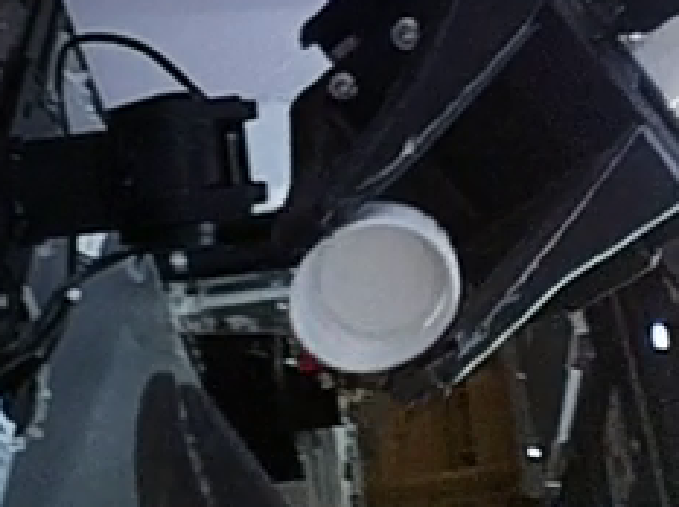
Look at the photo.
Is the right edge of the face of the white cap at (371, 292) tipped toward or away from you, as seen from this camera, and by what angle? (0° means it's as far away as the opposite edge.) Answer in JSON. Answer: {"direction": "away", "degrees": 5}
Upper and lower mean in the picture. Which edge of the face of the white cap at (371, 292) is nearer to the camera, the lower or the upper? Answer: upper
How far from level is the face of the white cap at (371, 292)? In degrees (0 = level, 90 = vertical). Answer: 85 degrees
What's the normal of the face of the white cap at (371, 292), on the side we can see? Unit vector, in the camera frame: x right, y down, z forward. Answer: (0.06, 0.21, -0.97)
